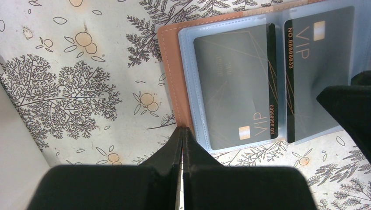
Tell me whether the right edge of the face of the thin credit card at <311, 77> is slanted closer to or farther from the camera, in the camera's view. farther
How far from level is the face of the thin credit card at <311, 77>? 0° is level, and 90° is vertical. 3 deg
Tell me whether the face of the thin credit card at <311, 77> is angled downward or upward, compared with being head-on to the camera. down
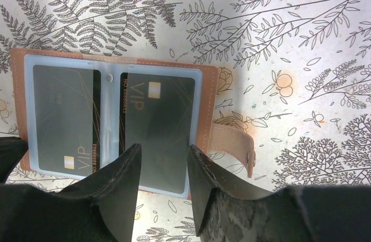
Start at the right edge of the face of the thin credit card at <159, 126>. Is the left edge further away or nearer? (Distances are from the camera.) further away
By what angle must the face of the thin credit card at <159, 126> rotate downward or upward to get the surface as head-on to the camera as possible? turn it up by 15 deg
